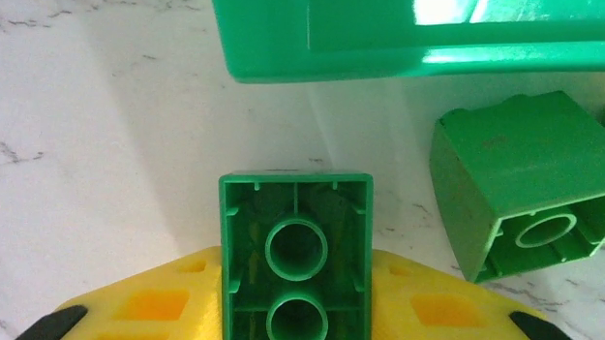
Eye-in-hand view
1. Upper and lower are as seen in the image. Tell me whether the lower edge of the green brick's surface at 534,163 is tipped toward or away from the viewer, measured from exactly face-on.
Toward.
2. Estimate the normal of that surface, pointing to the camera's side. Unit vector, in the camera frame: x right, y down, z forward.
x=-0.17, y=-0.65, z=-0.74
